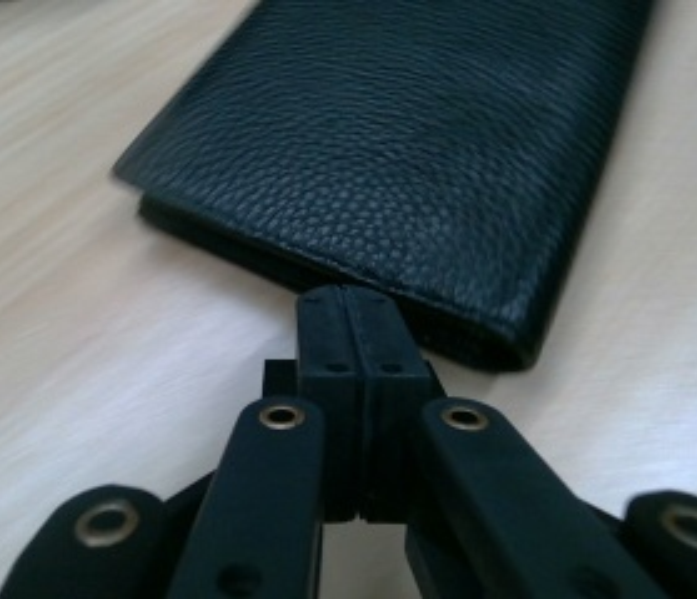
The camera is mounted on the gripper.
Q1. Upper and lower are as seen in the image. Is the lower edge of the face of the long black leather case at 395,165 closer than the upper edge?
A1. yes

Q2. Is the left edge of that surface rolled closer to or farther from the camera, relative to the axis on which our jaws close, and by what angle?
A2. 4 degrees farther

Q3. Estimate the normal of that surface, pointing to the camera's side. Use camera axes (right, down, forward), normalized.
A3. x=0.02, y=-0.47, z=-0.88

